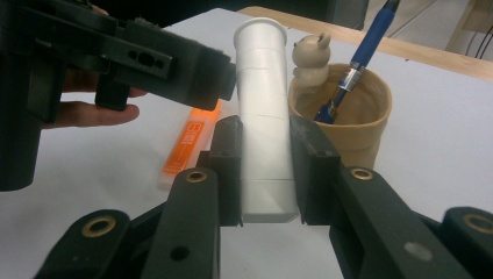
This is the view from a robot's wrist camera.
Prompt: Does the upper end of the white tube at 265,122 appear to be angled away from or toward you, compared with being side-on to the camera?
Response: Away

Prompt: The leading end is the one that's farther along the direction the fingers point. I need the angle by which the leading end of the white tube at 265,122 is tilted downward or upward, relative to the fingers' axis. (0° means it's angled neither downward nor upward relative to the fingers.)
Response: Up by 47°

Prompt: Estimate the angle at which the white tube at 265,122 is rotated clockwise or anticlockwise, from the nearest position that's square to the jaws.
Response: Anticlockwise by 1°

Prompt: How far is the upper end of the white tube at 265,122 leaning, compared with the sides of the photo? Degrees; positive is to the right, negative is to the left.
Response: -3

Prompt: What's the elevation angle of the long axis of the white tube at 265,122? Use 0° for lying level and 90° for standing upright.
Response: 20°

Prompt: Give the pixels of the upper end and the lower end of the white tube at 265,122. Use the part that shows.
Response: 259,17 and 270,221

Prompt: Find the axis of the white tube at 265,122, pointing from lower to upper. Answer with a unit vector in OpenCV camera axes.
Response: x=-0.01, y=-0.90, z=0.43

